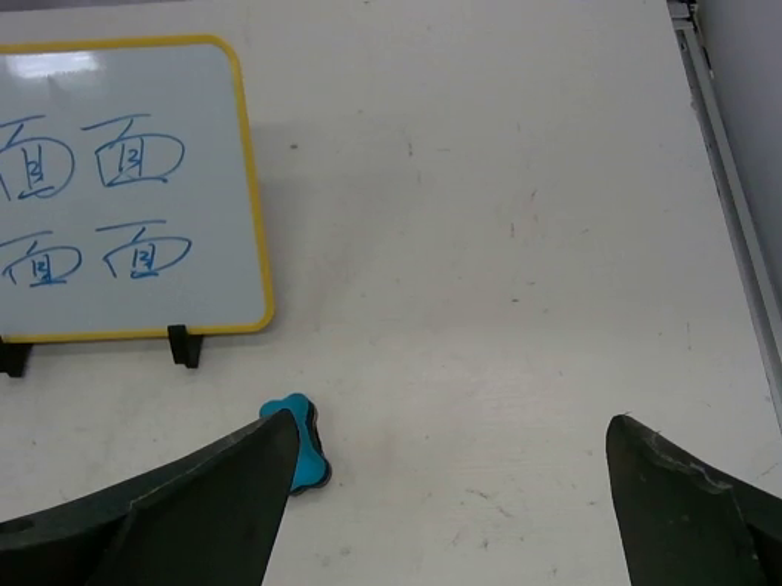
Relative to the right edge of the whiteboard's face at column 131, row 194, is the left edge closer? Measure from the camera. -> No
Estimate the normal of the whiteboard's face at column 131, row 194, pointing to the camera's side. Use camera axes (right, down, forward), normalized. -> (-0.14, 0.17, -0.98)
